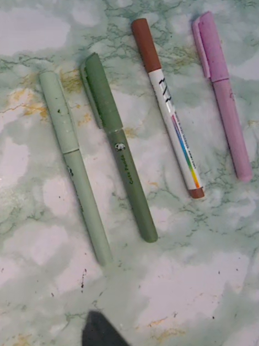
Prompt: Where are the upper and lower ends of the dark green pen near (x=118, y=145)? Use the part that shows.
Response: (x=86, y=56) and (x=153, y=242)

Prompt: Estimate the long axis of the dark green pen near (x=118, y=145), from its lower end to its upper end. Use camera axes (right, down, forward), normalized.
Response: [-0.31, -0.94, -0.17]

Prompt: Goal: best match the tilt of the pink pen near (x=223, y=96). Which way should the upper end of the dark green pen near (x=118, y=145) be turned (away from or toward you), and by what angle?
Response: turn it 5 degrees away from me

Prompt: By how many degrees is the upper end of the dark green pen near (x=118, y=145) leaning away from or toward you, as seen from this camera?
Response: 6 degrees toward

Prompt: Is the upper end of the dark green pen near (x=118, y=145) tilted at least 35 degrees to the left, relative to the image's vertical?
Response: no

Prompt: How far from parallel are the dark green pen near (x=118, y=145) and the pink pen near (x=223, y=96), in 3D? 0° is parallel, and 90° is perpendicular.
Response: 8 degrees

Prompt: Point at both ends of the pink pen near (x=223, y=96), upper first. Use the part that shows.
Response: (x=201, y=14) and (x=247, y=181)

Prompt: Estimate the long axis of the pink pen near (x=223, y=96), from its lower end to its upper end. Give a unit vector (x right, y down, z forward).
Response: [-0.21, -0.98, -0.08]

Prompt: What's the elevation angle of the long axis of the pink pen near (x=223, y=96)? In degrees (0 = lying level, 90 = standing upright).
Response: 1 degree

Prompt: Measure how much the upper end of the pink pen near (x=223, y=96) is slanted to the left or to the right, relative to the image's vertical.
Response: 16 degrees left

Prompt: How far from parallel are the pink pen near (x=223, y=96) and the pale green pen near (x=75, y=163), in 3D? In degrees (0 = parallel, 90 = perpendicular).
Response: 7 degrees

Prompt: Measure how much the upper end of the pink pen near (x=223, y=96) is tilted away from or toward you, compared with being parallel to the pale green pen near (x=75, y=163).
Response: 6 degrees away

